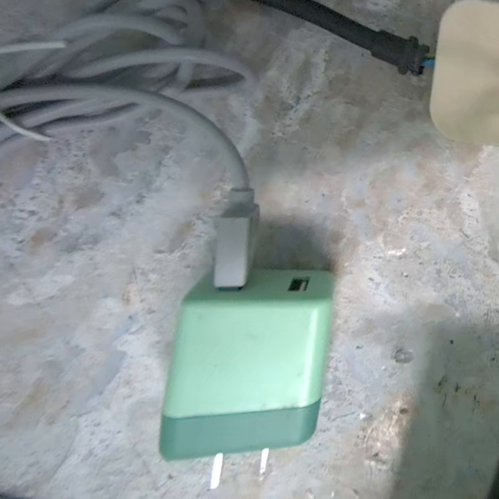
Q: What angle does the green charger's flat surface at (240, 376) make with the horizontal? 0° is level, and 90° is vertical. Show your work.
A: Normal (right, down, forward): [-0.29, 0.25, -0.93]
Up: [-0.35, 0.24, -0.91]
Result: 4 degrees
